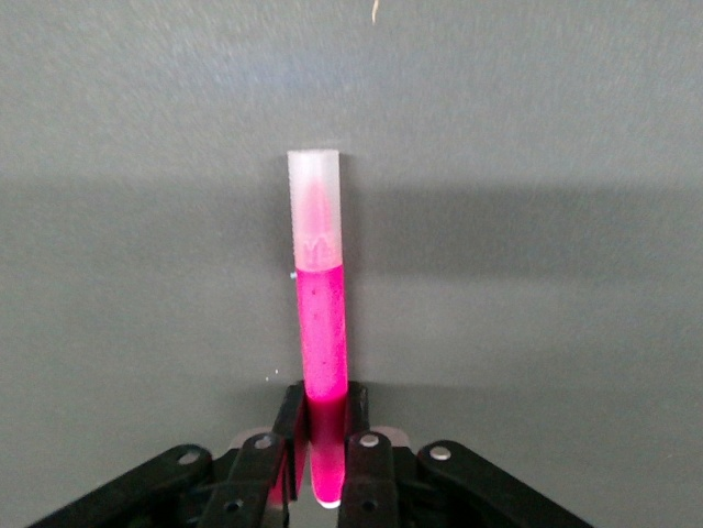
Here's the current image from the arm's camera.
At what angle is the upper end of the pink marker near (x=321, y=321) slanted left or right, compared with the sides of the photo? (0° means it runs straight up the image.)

2 degrees left

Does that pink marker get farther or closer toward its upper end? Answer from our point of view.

closer

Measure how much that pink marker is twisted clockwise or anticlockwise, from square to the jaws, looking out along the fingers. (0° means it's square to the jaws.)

0 degrees

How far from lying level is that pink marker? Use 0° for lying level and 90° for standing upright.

1 degree

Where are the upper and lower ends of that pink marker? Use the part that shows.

(x=314, y=150) and (x=330, y=507)

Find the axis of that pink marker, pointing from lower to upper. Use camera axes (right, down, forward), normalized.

(-0.02, -0.96, -0.28)

